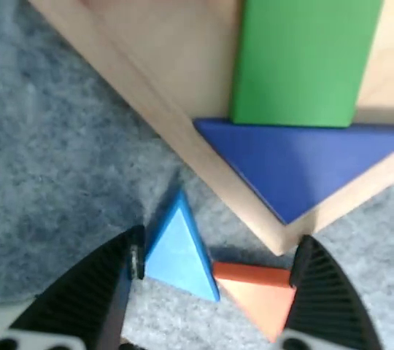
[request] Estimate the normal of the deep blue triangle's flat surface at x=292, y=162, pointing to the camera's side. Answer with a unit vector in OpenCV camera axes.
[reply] x=0.05, y=0.43, z=-0.90
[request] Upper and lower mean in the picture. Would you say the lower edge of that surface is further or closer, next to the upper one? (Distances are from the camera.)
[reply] further
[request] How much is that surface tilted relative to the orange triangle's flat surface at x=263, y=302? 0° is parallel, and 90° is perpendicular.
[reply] 3°
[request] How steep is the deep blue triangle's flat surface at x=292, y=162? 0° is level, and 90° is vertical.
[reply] 1°
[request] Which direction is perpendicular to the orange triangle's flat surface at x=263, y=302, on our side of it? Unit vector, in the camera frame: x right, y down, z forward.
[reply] x=-0.01, y=0.43, z=-0.90
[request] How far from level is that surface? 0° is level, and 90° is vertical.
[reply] 4°
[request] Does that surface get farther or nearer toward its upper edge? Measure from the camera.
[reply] nearer
